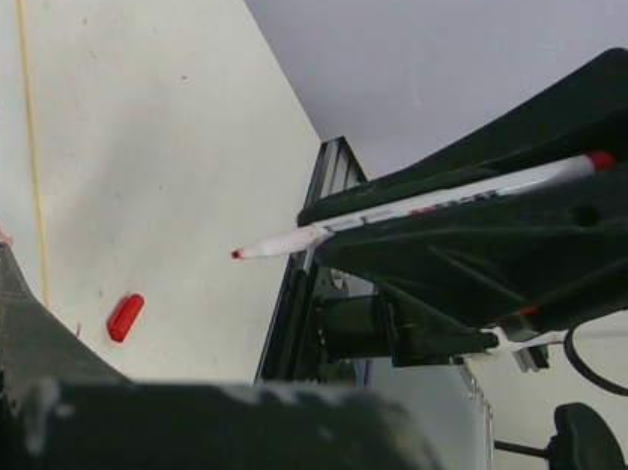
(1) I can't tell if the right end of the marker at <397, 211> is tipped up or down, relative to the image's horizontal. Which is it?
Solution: Up.
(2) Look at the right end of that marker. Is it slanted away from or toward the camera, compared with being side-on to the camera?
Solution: Away.
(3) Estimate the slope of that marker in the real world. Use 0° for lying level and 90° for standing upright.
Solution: 56 degrees.
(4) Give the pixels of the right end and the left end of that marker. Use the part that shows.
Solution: <613, 156> and <231, 254>
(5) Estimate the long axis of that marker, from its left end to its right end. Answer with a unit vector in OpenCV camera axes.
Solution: x=0.93, y=-0.28, z=0.23
